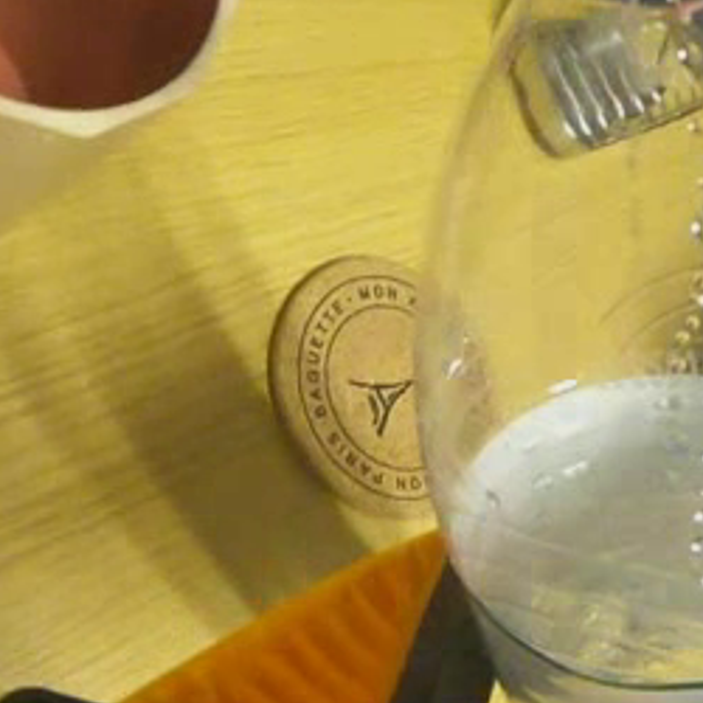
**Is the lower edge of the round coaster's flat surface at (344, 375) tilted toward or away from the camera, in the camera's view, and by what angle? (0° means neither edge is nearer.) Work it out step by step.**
Normal (right, down, forward): [0.55, -0.30, -0.78]
Result: 20 deg toward the camera

